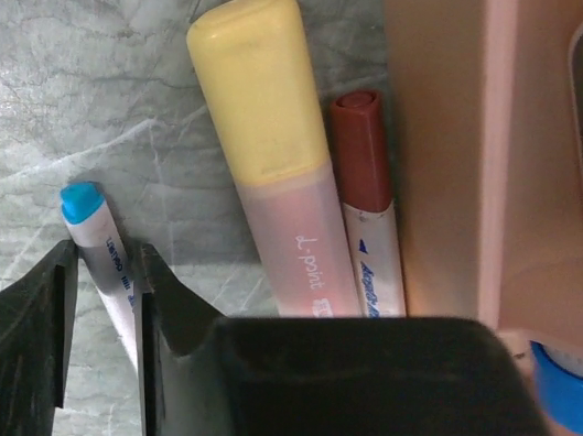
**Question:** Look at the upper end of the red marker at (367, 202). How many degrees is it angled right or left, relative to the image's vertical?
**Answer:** 9 deg left

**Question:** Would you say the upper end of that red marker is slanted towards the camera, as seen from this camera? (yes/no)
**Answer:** Yes

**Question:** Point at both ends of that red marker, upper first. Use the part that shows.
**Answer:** (350, 92) and (384, 316)

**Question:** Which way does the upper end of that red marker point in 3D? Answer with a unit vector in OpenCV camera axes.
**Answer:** [-0.18, -0.79, -0.59]

